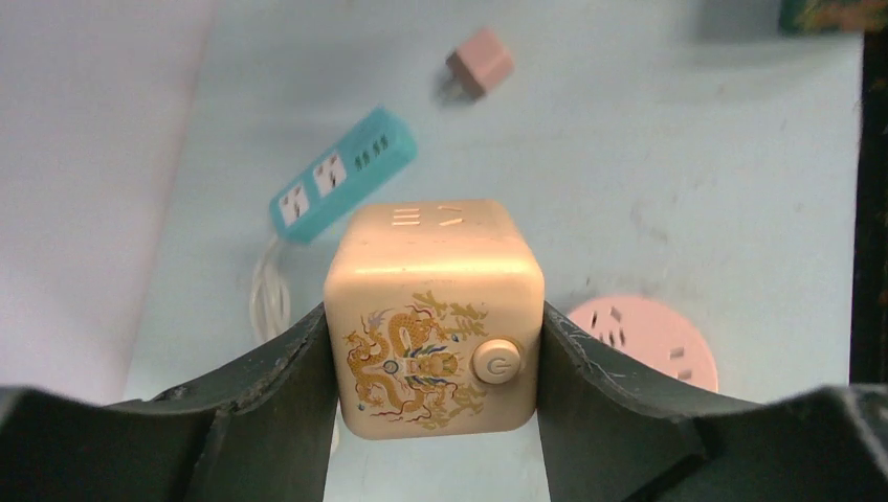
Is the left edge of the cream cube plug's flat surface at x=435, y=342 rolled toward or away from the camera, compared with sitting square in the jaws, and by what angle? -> 3 degrees toward the camera
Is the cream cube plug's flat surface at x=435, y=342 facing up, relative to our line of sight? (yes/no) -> no
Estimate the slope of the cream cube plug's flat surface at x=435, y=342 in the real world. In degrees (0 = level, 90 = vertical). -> 41 degrees
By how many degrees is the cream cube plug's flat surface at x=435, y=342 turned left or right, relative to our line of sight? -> 2 degrees right
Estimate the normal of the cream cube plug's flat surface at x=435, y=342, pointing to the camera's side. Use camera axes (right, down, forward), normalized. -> [0.04, 0.27, -0.96]
